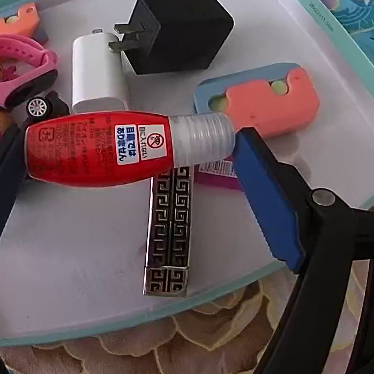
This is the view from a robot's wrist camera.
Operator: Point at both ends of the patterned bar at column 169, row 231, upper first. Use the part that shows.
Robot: column 172, row 166 and column 163, row 296
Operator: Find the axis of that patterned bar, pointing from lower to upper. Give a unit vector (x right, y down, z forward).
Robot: x=0.03, y=-1.00, z=0.04
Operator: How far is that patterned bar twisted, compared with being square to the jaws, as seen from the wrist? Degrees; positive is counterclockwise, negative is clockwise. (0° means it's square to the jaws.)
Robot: -6
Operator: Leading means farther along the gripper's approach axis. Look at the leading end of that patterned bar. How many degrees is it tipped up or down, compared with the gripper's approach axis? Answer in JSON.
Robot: {"direction": "up", "degrees": 49}
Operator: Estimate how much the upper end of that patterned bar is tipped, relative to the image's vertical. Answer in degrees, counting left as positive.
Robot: -4
